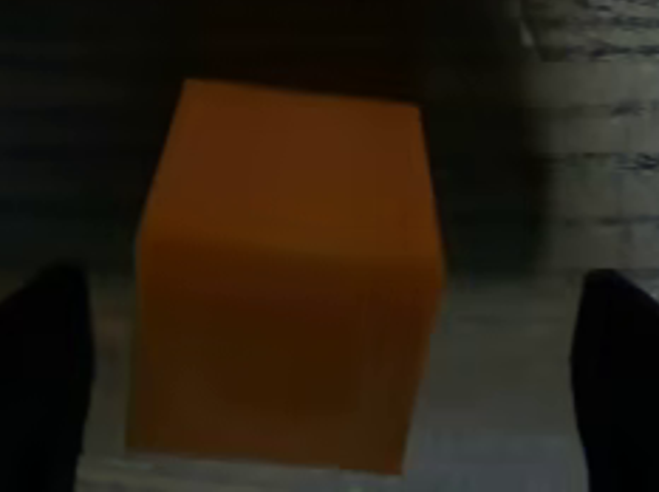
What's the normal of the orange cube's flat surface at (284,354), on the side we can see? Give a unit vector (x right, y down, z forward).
x=0.02, y=0.54, z=-0.84
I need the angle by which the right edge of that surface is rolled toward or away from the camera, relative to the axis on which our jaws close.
away by 4 degrees
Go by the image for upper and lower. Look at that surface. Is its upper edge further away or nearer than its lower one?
nearer
